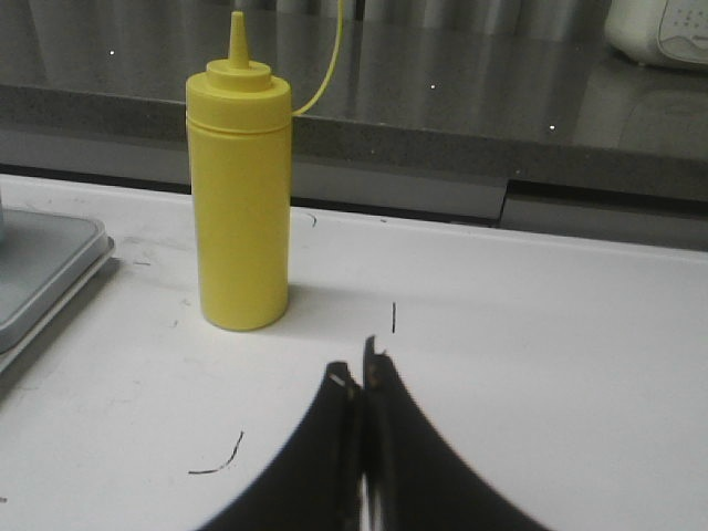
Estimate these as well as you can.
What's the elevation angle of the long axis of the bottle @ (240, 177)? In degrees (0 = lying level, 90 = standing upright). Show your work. Ends: upper (233, 11); lower (245, 330)
Axis, lower to upper (right, down, forward): (0.07, -0.87, -0.50)
Up: (0.08, -0.84, -0.53)
Result: 87°
